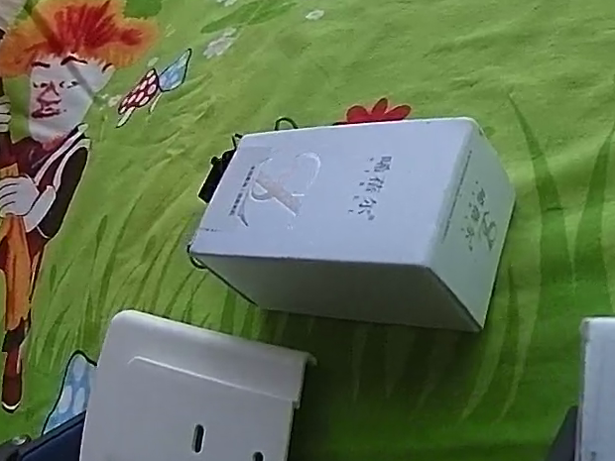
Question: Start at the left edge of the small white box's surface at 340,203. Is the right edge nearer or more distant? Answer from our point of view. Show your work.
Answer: Normal (right, down, forward): x=-0.55, y=-0.50, z=-0.66
Result: Nearer

